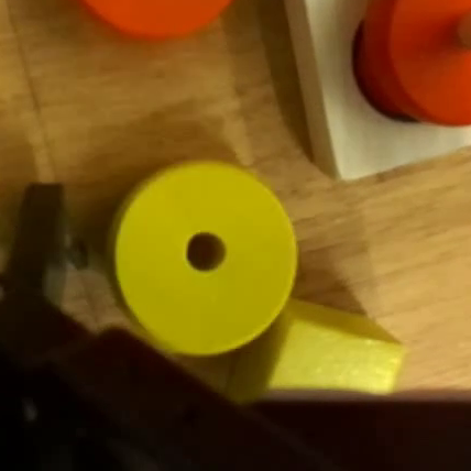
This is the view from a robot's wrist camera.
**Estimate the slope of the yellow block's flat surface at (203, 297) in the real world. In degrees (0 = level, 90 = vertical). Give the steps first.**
Normal (right, down, forward): (0.24, 0.18, -0.95)
Up: (0.31, 0.30, -0.90)
Result: 8°

